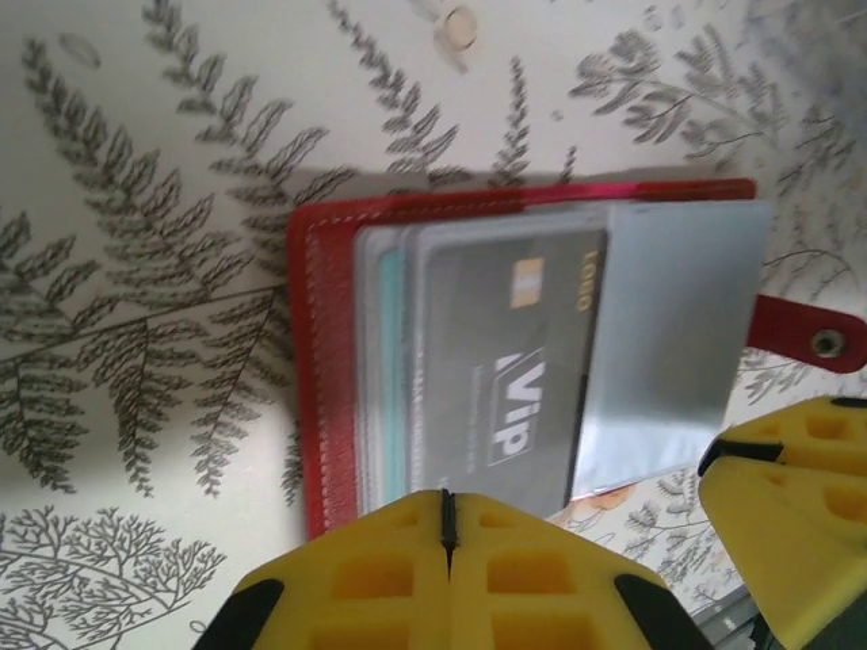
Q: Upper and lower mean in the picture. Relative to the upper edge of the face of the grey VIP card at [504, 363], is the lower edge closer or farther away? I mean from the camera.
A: Farther away
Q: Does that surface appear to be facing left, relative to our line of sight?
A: No
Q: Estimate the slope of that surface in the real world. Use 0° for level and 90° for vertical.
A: 0°
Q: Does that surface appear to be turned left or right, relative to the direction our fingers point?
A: Right
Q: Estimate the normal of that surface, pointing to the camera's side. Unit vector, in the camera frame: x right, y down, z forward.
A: [0.54, 0.30, -0.78]
